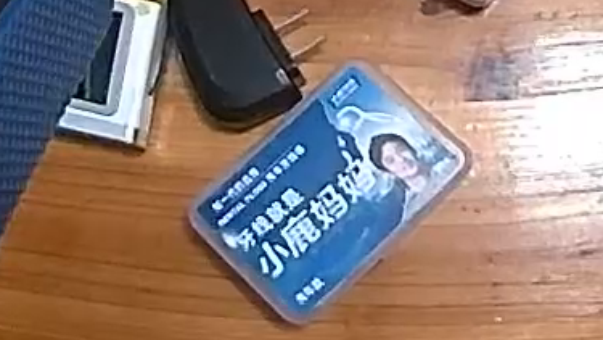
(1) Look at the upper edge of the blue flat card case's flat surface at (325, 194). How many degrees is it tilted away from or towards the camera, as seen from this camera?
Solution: Away by 2 degrees.
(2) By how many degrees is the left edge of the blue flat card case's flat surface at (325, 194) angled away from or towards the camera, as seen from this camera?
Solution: Away by 2 degrees.
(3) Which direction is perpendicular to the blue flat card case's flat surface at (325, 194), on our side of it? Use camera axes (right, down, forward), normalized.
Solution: x=-0.06, y=-0.06, z=-1.00
